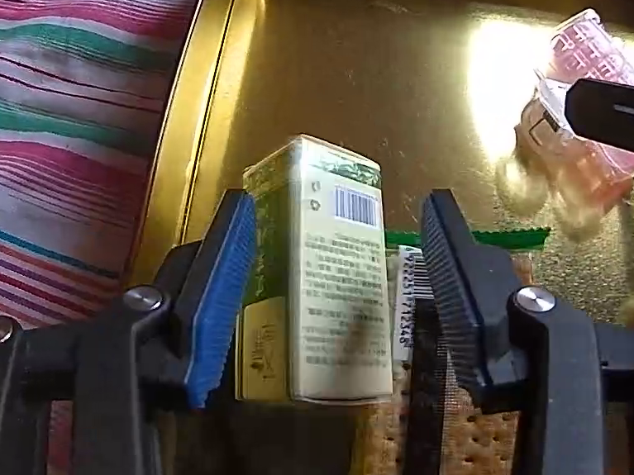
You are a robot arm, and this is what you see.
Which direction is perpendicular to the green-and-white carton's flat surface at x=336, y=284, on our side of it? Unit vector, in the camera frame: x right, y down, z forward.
[0.52, -0.30, -0.80]
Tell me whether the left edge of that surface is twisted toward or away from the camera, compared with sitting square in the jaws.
toward
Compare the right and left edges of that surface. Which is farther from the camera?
right
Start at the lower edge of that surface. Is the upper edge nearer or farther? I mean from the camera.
farther
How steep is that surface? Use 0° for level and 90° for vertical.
28 deg
